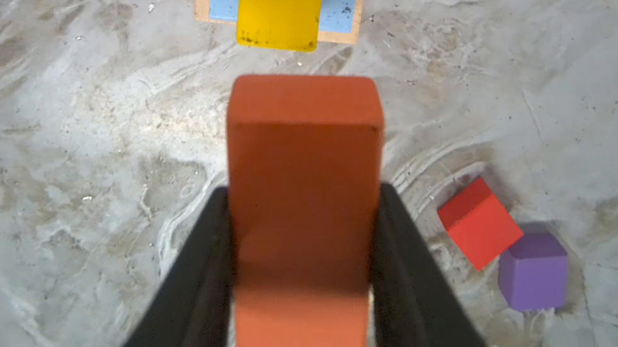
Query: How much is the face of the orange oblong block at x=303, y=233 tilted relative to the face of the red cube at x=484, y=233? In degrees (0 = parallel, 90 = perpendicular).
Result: 6°
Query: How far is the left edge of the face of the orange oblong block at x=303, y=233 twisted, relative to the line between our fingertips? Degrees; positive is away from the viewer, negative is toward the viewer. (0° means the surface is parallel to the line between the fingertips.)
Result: 1
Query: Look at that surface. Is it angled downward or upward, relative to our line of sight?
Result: Down
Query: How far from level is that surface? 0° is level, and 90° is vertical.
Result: 7°
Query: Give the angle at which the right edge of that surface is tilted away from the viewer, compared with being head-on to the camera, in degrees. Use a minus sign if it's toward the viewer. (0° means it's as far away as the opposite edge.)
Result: 0
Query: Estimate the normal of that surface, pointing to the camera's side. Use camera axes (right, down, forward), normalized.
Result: (0.01, 0.64, -0.77)
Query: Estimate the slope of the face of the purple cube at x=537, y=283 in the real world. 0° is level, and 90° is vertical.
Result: 1°
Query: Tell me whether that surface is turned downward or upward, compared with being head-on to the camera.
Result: Down
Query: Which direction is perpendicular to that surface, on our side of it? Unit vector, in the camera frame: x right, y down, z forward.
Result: (0.07, 0.58, -0.81)
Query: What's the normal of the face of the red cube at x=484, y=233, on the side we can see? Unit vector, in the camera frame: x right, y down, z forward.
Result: (0.06, 0.57, -0.82)
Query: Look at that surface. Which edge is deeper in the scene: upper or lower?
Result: Lower
